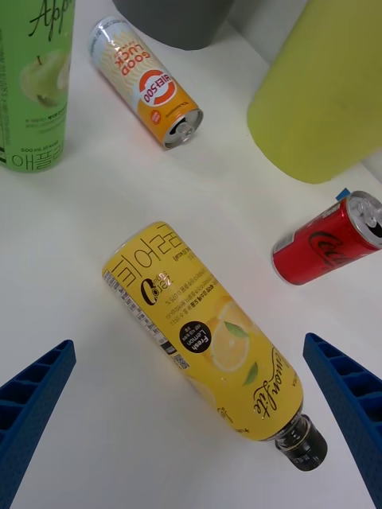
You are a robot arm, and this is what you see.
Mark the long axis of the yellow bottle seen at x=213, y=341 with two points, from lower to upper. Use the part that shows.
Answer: x=318, y=465 and x=128, y=240
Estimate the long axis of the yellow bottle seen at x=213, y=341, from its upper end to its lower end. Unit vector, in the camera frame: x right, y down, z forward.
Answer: [0.65, 0.76, -0.03]
